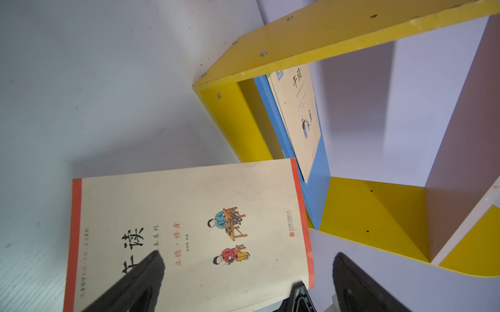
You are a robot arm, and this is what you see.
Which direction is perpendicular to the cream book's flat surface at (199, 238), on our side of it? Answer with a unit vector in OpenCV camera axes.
[0.31, -0.21, -0.93]

